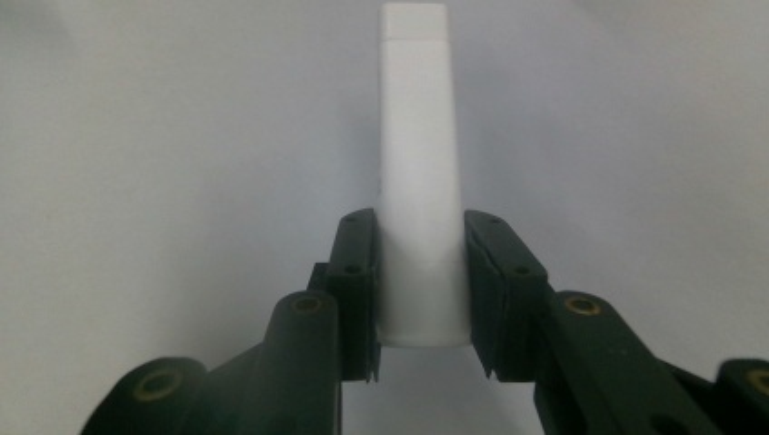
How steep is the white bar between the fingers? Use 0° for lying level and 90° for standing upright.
6 degrees
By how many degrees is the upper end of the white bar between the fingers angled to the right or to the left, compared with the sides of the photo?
to the left by 2 degrees
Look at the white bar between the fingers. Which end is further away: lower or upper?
the upper end
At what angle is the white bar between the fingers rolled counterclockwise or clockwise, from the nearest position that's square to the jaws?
counterclockwise by 2 degrees
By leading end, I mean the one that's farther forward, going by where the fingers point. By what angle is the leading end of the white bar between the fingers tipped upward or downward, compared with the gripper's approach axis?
upward by 61 degrees
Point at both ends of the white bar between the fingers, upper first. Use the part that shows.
[412, 2] and [426, 345]
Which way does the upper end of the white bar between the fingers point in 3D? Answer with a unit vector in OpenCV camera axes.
[-0.02, -0.98, 0.20]
